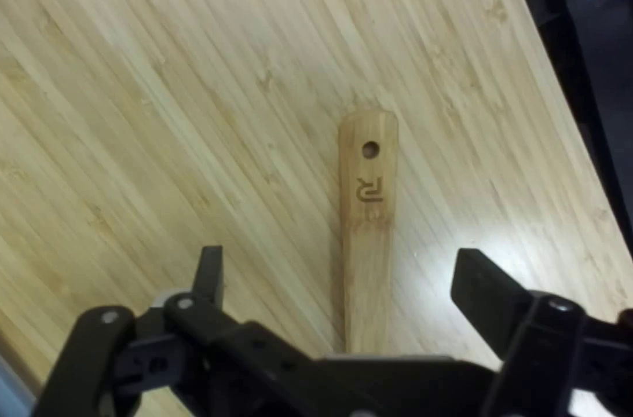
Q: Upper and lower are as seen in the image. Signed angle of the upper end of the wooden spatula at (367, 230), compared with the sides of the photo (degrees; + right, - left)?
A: 0
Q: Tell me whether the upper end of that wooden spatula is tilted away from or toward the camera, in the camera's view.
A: Toward
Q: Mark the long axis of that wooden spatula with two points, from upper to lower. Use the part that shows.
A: (366, 110) and (368, 354)
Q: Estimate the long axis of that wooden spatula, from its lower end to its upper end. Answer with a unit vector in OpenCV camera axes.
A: x=-0.04, y=-0.95, z=-0.30
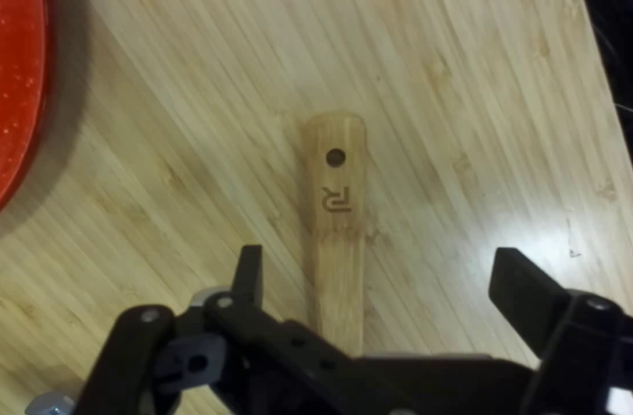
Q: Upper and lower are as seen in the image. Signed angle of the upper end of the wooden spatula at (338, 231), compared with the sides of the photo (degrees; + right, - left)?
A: -1
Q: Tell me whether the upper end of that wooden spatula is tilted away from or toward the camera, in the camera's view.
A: Toward
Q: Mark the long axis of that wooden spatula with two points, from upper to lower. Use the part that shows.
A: (336, 112) and (339, 355)
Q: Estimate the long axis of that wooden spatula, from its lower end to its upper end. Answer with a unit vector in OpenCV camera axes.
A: x=-0.03, y=-0.89, z=-0.45
